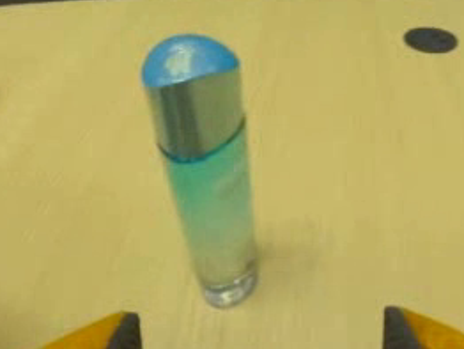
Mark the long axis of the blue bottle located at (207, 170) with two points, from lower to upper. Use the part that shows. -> (232, 306) and (186, 34)
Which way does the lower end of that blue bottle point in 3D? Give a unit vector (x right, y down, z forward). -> [0.08, 0.73, 0.67]
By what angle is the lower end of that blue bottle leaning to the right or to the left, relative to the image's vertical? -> Right by 10 degrees.
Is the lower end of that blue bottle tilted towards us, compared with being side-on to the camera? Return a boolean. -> False
